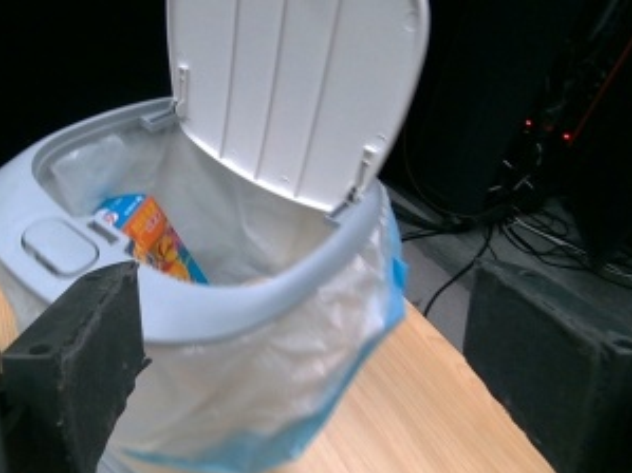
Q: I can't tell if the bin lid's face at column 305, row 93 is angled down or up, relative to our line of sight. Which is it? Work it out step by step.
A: Normal (right, down, forward): (-0.55, 0.42, -0.73)
Result: Down
